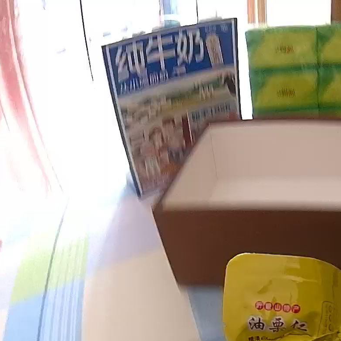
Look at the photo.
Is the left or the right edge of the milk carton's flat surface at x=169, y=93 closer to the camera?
Left.
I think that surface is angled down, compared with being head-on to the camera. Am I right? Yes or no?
Yes.
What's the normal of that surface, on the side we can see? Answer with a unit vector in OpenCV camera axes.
[0.35, 0.35, -0.87]
